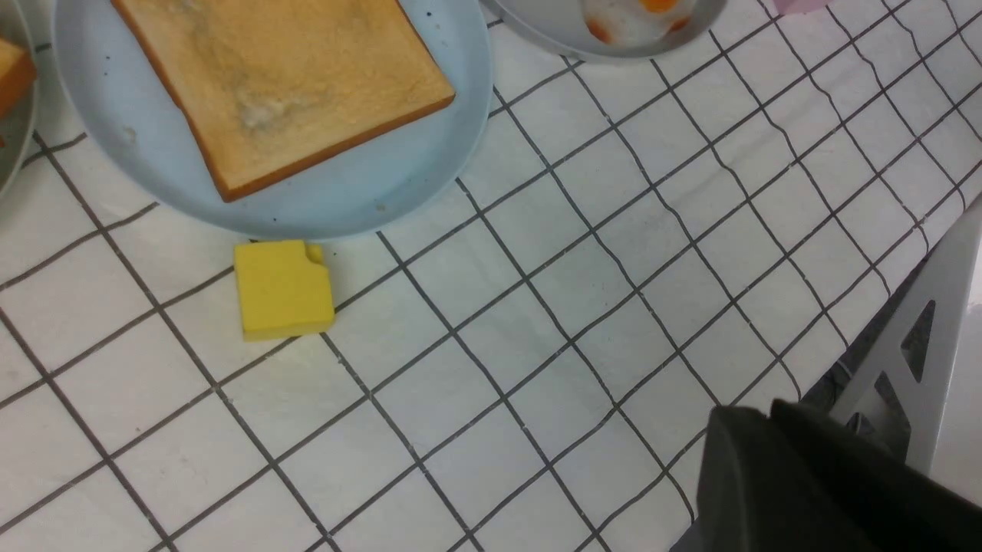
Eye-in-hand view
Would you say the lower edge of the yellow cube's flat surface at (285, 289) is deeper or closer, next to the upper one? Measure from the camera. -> Closer
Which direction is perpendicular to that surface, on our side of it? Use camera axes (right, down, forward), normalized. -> (0.33, -0.26, -0.91)
